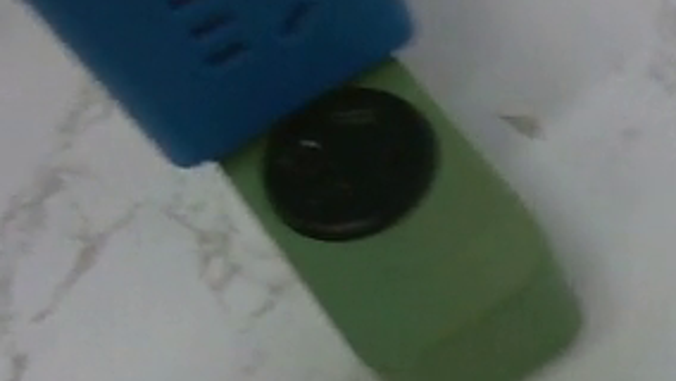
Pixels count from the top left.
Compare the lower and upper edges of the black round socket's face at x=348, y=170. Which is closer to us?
lower
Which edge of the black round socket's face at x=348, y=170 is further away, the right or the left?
left
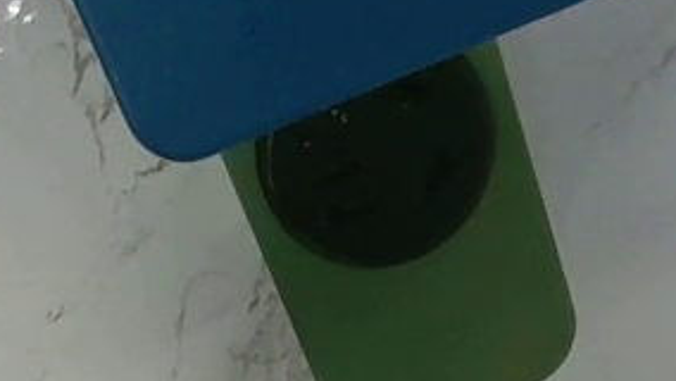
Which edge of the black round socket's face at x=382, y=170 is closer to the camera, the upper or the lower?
upper
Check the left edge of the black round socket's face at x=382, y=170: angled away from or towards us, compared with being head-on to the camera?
towards
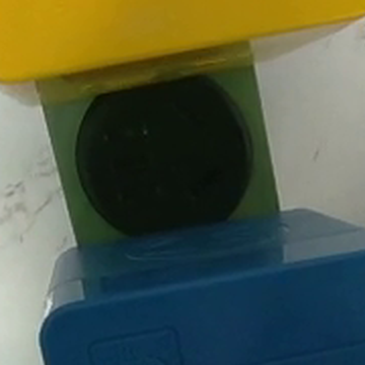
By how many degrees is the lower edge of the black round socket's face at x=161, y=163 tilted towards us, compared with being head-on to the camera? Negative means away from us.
-4
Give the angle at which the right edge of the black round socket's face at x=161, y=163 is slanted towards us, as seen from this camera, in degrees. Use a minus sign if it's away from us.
-3
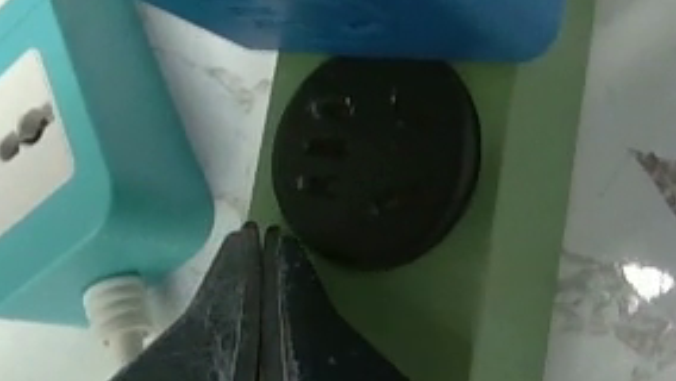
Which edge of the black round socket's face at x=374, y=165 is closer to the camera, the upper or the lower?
lower
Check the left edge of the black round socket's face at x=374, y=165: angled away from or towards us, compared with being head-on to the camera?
away
